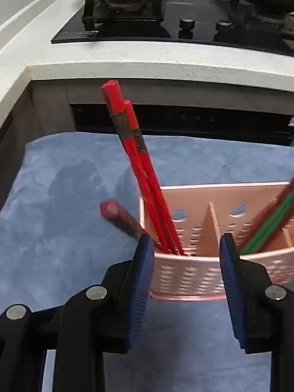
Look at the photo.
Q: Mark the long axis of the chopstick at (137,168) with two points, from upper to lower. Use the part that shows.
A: (108,81) and (169,255)
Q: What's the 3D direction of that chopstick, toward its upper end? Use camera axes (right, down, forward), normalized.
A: x=-0.28, y=-0.77, z=-0.57
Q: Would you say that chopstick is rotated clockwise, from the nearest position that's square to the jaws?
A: no
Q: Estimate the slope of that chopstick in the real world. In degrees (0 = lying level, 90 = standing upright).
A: 64 deg
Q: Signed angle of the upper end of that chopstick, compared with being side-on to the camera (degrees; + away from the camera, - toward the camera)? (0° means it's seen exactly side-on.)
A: -33
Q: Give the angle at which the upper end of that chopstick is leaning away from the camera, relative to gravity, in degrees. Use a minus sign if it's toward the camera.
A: 21
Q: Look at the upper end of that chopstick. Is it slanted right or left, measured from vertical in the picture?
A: left
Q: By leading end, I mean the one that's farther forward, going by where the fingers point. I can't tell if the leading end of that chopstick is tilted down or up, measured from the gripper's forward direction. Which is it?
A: down
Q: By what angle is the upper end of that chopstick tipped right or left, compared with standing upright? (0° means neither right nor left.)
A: 16 deg left
